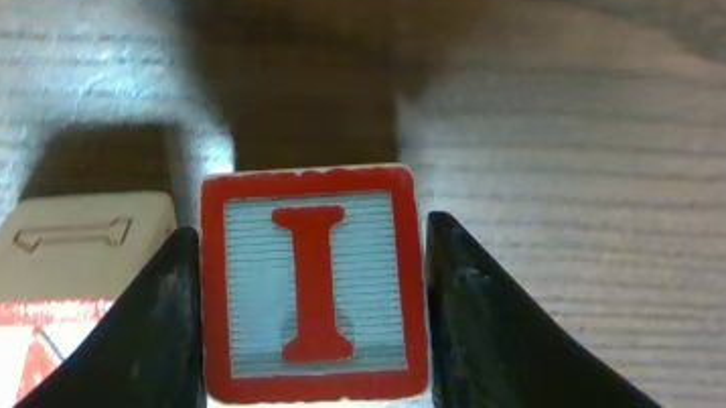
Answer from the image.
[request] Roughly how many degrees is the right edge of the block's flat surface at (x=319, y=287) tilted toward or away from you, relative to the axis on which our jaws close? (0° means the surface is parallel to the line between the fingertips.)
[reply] 0°
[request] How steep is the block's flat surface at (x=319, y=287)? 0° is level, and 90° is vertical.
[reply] 33°
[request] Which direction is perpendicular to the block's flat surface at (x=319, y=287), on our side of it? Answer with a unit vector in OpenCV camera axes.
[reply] x=0.09, y=-0.05, z=-0.99
